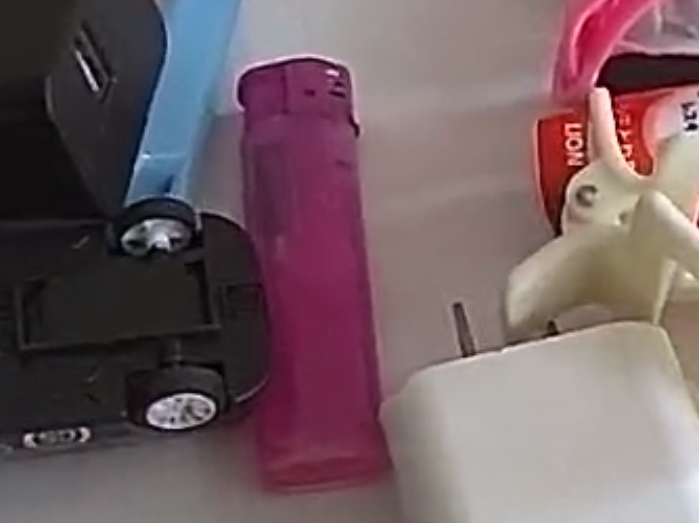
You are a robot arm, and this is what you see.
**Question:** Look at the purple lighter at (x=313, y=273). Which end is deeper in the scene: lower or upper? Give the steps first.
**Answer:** Ends: lower (x=330, y=490); upper (x=298, y=57)
Axis, upper to lower (right, down, forward): (0.08, 0.82, -0.57)
Result: upper

